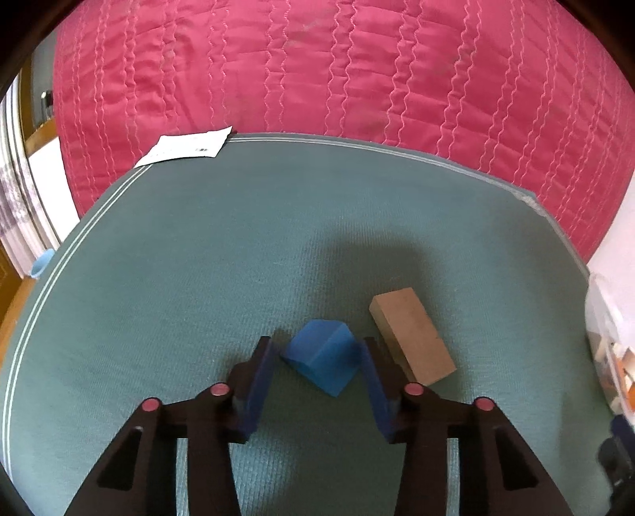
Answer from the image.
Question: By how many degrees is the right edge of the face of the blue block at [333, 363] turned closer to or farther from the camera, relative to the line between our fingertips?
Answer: Farther by 26 degrees.

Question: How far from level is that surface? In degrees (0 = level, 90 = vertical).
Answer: 40 degrees.

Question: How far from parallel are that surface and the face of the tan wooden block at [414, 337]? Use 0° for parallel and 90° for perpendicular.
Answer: 40 degrees.

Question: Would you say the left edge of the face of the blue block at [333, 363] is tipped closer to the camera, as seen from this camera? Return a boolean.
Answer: True

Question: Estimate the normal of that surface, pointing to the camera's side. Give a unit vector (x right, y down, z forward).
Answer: [0.45, -0.14, -0.88]

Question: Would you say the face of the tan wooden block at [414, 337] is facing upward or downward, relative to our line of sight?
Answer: Up.

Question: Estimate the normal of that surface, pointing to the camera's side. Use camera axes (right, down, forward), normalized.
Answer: [0.07, -0.67, -0.74]

